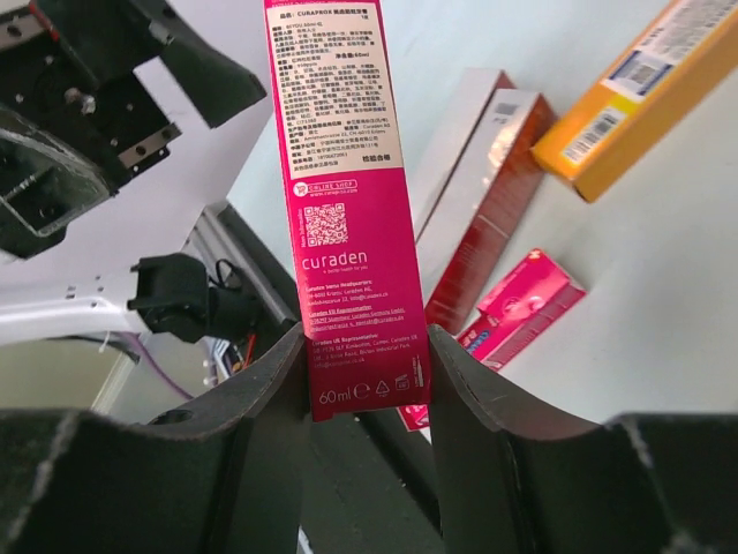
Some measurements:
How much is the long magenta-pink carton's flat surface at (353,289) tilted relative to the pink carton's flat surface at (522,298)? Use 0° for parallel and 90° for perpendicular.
49°
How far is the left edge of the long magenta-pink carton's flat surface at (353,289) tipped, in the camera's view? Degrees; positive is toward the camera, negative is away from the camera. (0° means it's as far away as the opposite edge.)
5
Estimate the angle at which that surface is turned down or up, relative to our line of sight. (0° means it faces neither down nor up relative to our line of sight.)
2° up
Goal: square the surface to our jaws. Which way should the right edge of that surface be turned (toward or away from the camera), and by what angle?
turn it 8° toward the camera
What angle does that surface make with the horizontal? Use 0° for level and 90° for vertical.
52°
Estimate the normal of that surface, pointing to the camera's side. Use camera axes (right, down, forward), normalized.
[0.12, -0.07, -0.99]
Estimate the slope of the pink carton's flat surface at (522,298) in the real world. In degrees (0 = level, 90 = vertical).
6°
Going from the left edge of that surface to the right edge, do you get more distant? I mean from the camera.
no
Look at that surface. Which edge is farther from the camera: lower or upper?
upper
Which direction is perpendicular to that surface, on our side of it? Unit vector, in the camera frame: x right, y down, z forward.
[-0.66, -0.20, -0.72]
